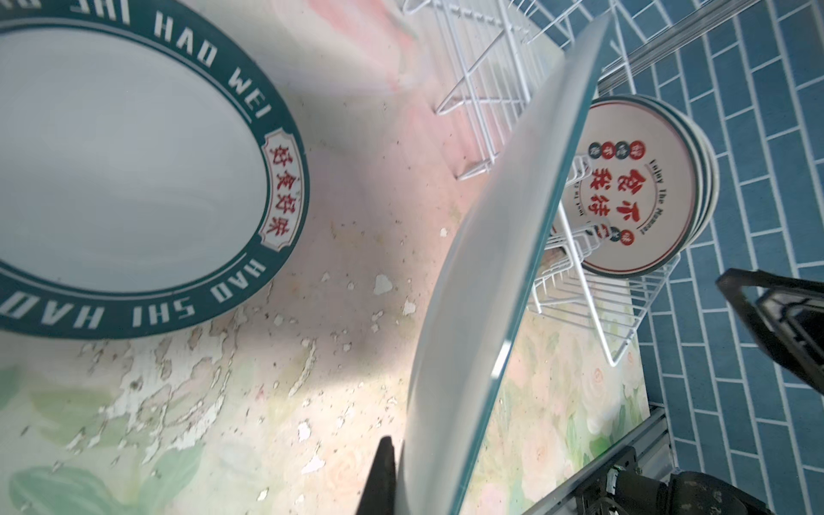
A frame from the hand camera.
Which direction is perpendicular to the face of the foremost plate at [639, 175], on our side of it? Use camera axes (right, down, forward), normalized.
[-0.92, 0.26, -0.28]

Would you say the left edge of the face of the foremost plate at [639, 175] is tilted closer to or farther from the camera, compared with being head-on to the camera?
Farther

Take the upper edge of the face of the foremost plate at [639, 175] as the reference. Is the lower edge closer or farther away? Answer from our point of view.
Farther away

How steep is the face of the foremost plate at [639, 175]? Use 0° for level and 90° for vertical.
68°

